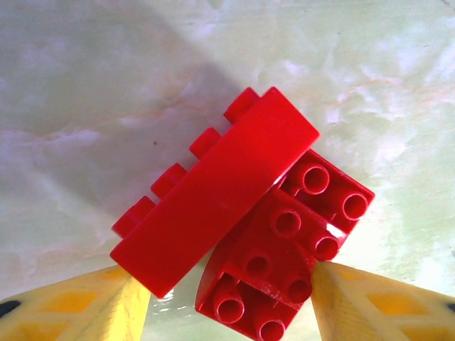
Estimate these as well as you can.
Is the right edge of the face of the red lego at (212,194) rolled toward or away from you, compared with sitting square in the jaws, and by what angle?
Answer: 3 deg away from me
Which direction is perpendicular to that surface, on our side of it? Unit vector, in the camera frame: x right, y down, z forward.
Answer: [0.04, 0.04, -1.00]
